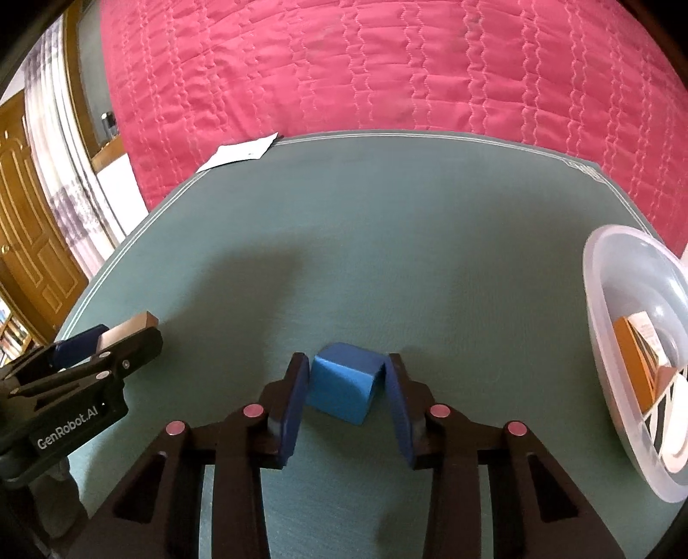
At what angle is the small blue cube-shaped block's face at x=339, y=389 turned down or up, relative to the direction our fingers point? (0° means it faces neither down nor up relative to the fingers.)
12 degrees up
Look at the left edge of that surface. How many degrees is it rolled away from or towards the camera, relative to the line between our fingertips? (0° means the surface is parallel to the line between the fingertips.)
22 degrees away
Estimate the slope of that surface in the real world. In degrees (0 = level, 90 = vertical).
44 degrees
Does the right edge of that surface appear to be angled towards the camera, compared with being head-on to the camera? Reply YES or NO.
YES
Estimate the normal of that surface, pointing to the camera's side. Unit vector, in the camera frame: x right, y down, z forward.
x=-0.37, y=0.01, z=-0.93
